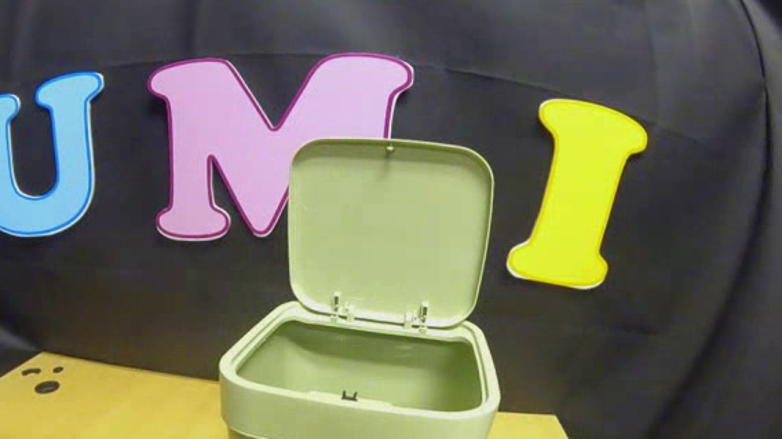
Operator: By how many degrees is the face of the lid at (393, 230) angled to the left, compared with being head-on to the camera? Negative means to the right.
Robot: 6
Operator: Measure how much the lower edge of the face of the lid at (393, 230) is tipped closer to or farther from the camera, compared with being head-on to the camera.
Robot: 9 degrees farther.
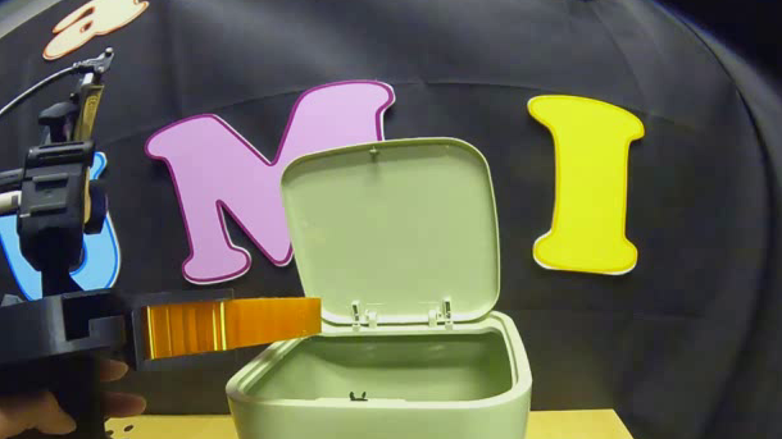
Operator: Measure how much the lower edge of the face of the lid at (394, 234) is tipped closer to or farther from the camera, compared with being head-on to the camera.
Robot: 7 degrees farther.
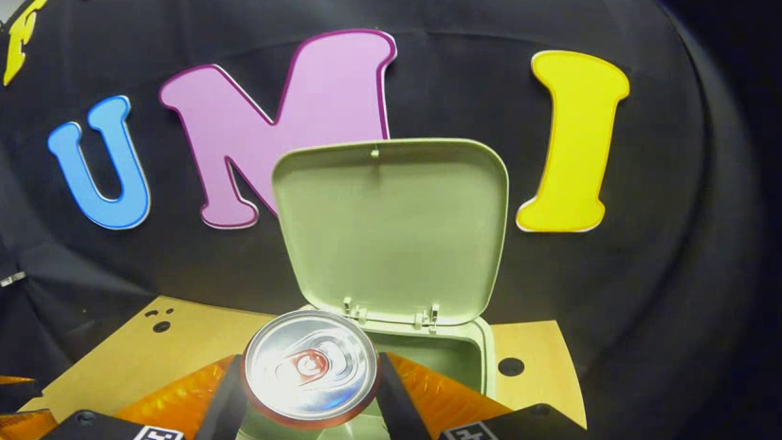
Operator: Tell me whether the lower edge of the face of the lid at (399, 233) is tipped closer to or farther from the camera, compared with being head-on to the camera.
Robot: Farther.
